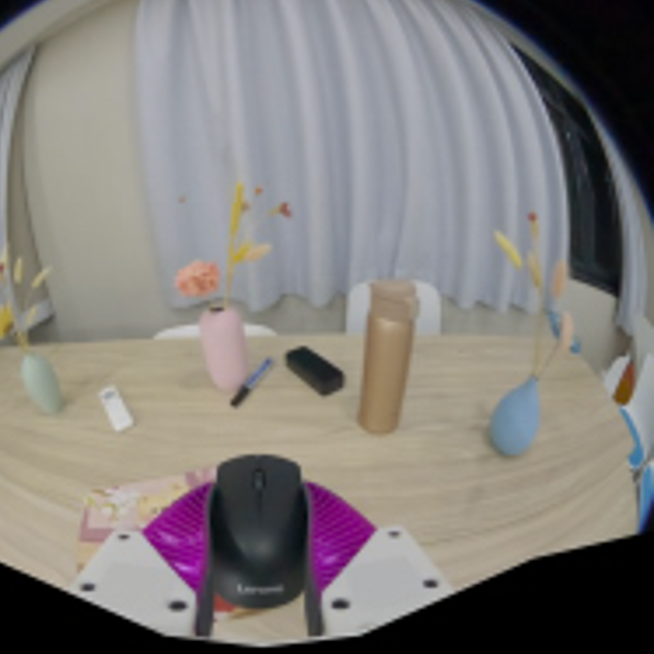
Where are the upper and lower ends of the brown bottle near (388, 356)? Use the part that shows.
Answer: (394, 279) and (376, 432)
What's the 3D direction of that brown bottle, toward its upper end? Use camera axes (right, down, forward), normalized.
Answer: x=0.00, y=-0.91, z=-0.42
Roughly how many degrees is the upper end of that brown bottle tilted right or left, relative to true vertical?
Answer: Left by 1°.
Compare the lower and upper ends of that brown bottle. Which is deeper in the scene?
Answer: Lower.
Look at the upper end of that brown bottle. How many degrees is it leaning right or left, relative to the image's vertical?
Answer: Right by 7°.
